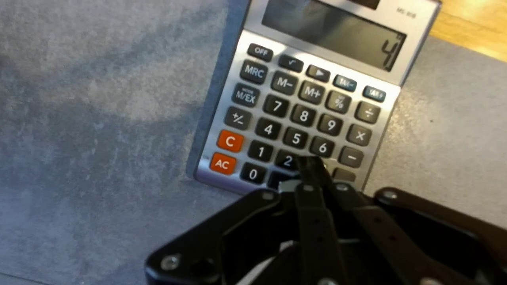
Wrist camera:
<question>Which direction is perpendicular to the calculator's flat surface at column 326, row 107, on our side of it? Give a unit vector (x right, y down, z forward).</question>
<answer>x=0.06, y=0.09, z=-0.99</answer>
